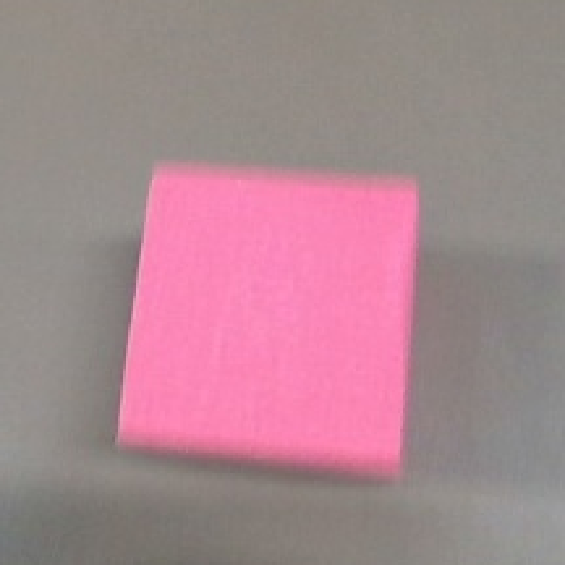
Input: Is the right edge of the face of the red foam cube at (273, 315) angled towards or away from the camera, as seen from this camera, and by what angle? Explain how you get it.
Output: Normal (right, down, forward): [-0.12, -0.22, -0.97]
Result: Towards the camera by 8 degrees.
